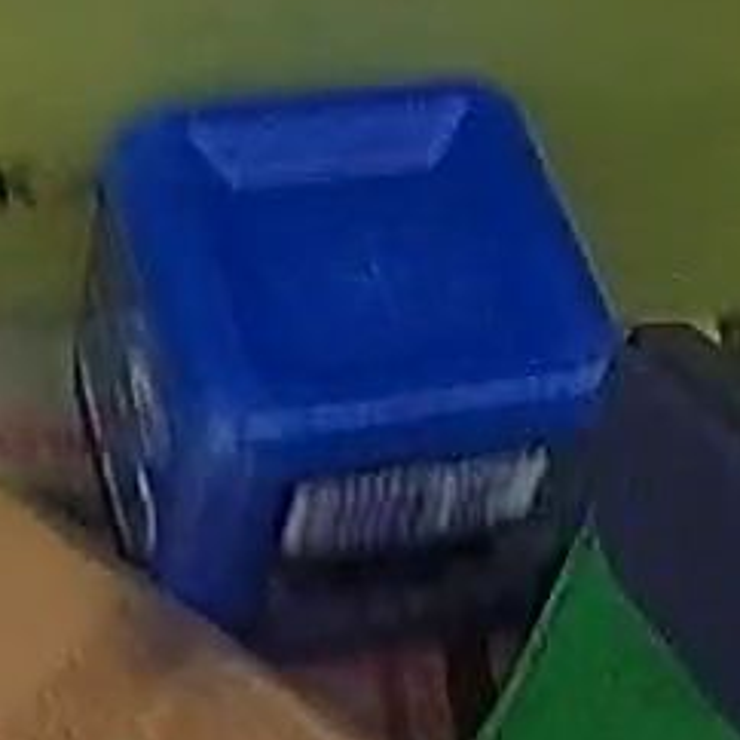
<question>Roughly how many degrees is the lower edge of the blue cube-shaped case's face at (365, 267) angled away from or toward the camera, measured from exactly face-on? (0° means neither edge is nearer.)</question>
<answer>40° toward.</answer>
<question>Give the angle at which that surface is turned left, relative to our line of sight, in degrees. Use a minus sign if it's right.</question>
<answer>-13</answer>
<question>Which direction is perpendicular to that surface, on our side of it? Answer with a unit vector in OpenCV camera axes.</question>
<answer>[0.18, -0.60, -0.78]</answer>
